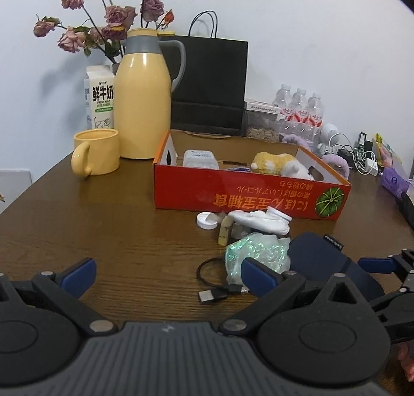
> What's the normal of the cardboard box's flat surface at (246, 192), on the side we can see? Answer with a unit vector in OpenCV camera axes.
[0.06, 0.53, -0.85]
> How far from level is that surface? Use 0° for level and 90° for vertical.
87 degrees
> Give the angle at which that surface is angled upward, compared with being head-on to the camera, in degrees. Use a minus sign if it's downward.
-31
